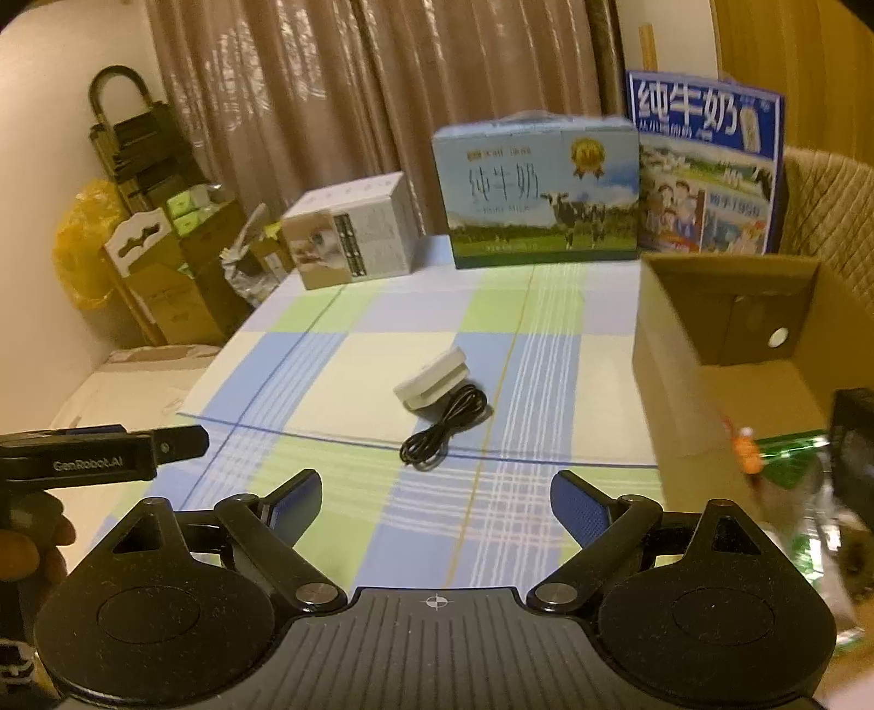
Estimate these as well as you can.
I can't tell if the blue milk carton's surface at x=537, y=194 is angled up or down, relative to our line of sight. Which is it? Down
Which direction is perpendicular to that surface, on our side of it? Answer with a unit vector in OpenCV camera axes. x=-0.15, y=0.64, z=-0.75
